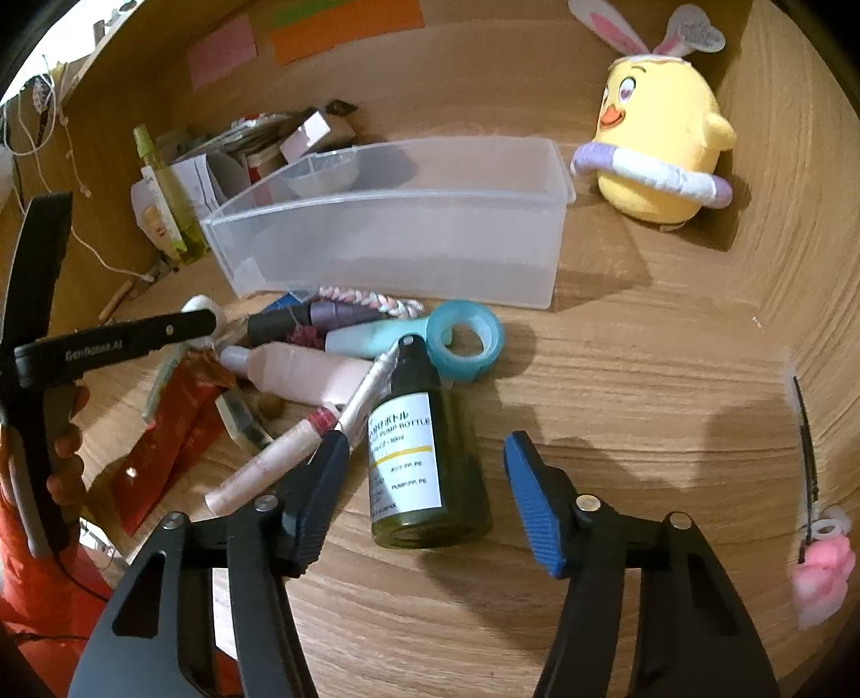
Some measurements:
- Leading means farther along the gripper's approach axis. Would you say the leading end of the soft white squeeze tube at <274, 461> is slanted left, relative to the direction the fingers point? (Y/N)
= N
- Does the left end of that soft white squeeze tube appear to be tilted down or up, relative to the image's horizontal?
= Down.
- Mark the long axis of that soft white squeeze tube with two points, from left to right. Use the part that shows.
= <212, 512> and <337, 410>
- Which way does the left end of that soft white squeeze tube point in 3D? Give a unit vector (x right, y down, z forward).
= (-0.72, 0.58, -0.37)
